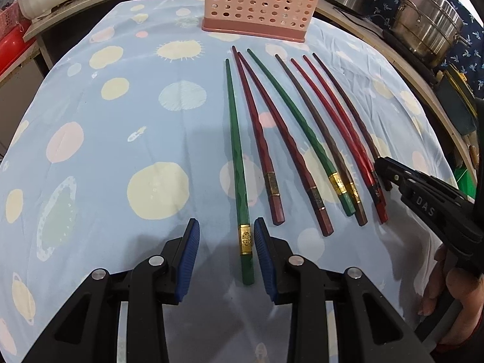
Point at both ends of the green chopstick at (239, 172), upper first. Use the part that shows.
(226, 59) and (248, 285)

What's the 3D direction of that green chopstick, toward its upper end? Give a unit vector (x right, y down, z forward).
(-0.09, -0.90, 0.43)

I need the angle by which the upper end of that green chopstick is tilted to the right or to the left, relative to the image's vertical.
To the left by 5°.

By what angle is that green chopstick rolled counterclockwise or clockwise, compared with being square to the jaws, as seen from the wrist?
Counterclockwise by 4°.

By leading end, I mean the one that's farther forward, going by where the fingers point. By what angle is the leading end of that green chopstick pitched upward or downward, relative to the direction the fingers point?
Upward by 46°.

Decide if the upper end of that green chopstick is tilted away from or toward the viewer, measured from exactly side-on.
Away from the viewer.

